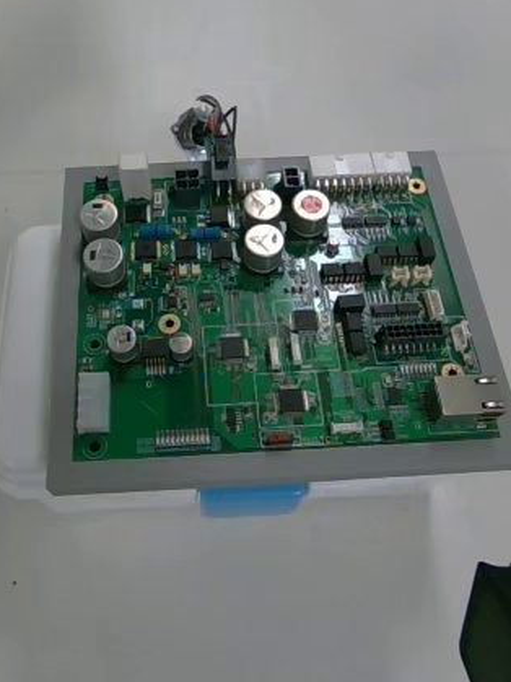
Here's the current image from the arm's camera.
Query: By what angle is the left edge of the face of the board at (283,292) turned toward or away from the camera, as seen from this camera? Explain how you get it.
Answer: Normal (right, down, forward): x=0.06, y=-0.39, z=-0.92
Result: Toward the camera by 6°
